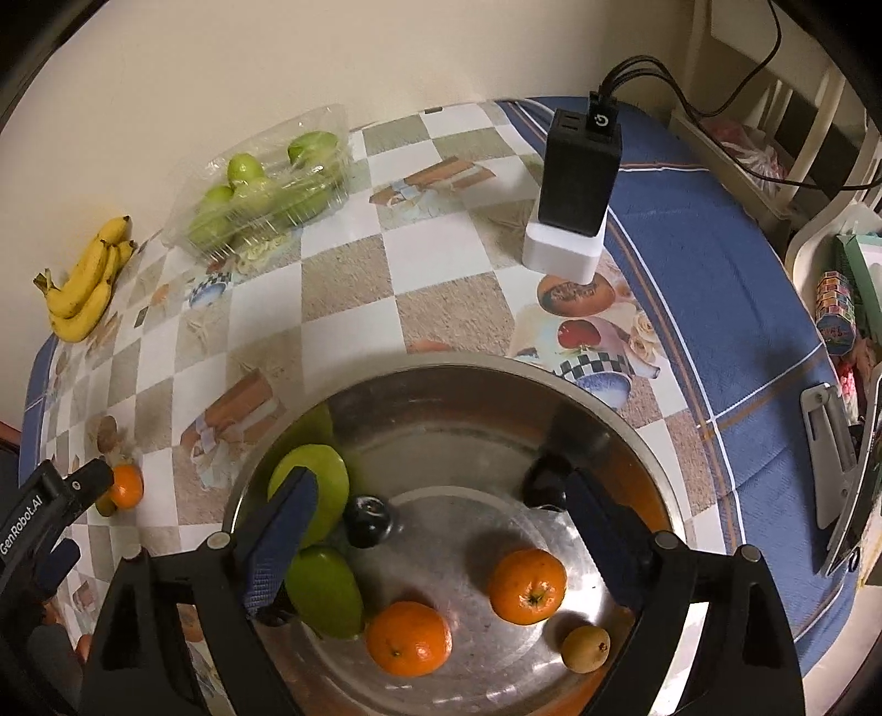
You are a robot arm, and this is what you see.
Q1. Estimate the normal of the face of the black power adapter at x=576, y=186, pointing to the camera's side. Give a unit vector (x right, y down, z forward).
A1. (-0.31, 0.89, -0.33)

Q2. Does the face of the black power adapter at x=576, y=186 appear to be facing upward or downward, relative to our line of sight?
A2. downward

